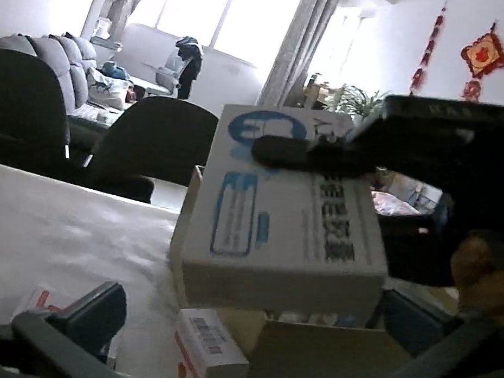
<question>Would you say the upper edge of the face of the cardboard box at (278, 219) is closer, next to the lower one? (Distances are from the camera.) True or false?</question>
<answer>false</answer>
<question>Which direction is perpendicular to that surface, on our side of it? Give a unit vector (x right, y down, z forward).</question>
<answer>(0.03, -0.74, -0.67)</answer>
